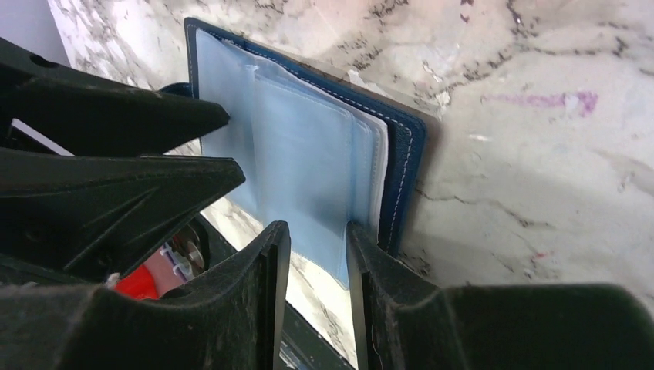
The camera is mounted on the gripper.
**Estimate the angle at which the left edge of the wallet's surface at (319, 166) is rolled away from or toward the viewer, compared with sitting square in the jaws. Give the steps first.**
Normal (right, down, forward): x=-0.66, y=0.37, z=-0.66
Line between the fingertips: x=1.00, y=-0.01, z=-0.01
Result: 41 deg away from the viewer

